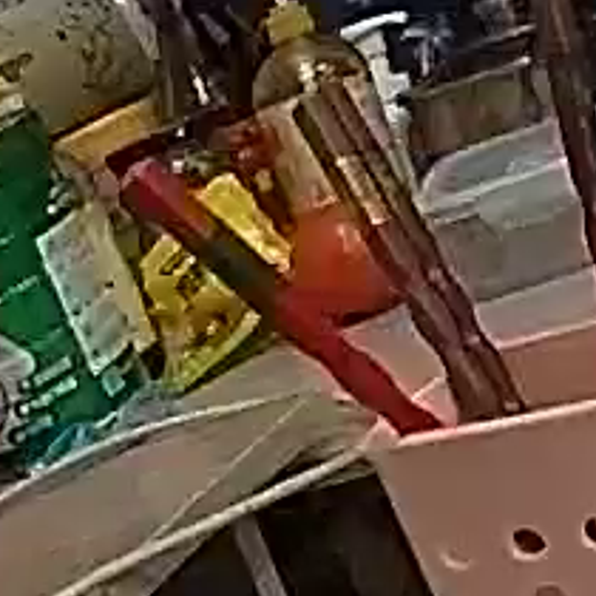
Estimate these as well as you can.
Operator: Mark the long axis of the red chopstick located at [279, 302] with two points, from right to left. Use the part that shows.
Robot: [430, 441] and [128, 166]
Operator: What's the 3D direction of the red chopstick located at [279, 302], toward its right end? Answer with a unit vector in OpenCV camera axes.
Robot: x=0.71, y=0.66, z=0.23
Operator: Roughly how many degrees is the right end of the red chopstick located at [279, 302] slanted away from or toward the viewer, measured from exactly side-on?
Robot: 13° away
